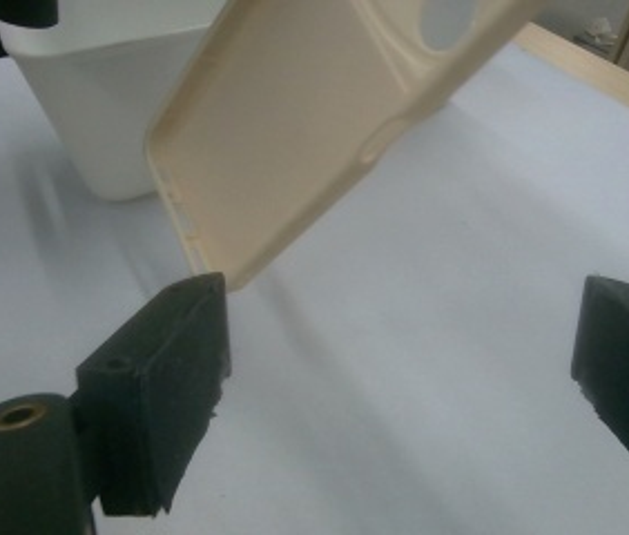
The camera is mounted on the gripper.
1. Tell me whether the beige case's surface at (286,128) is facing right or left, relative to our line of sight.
Left
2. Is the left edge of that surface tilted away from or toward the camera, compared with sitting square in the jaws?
Away
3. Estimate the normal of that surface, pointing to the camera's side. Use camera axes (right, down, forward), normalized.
x=-0.68, y=-0.02, z=-0.73
